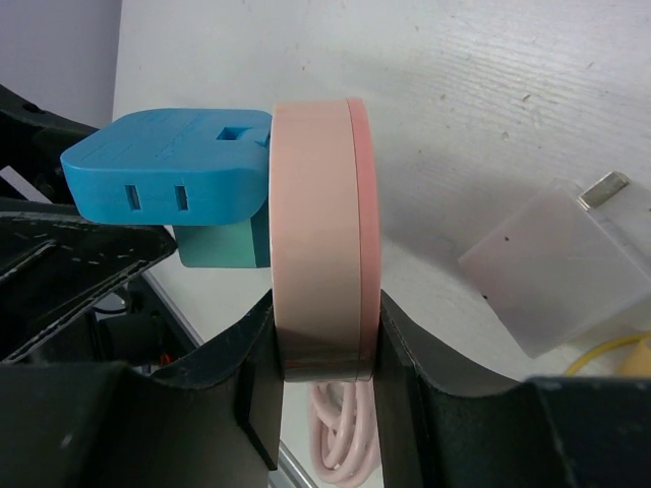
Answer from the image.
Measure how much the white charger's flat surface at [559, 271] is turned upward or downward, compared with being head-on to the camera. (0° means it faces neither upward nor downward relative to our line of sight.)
Down by 7 deg.
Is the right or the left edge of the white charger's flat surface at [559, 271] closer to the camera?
Right.
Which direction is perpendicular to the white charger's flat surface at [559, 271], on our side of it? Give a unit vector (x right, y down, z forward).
[-0.69, 0.07, -0.72]
